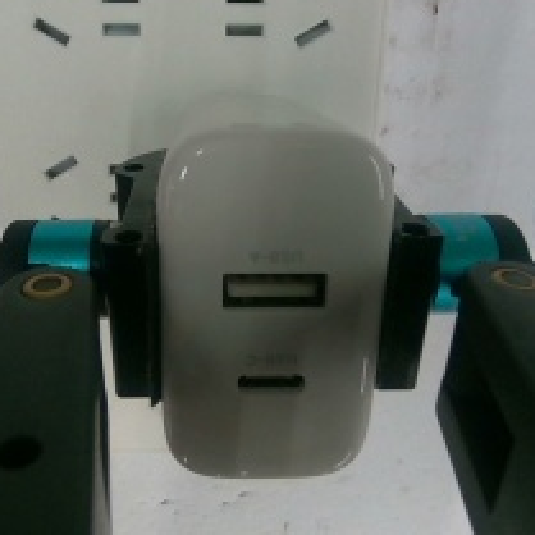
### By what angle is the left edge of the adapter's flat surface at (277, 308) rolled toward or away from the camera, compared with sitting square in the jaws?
0°

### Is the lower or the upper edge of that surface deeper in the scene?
Lower

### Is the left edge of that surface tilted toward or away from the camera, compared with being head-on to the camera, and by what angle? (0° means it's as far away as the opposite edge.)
8° toward

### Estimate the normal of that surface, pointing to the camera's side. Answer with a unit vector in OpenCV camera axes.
[0.11, 0.37, -0.92]

